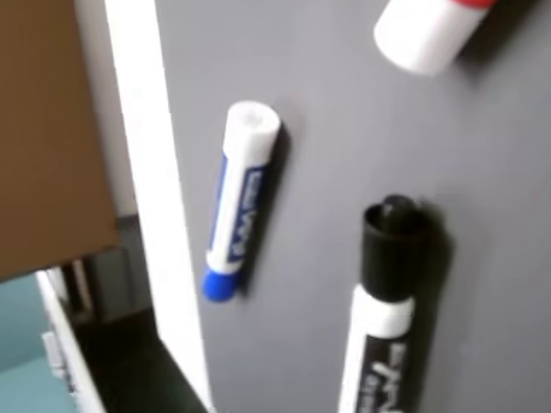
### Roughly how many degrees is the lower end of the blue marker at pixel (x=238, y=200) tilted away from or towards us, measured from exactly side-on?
48° away from us

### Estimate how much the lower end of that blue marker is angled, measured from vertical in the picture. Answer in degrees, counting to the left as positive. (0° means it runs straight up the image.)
12

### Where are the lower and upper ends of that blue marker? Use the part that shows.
(x=217, y=302) and (x=258, y=101)

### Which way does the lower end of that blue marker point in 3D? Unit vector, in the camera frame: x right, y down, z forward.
(-0.19, 0.68, 0.71)

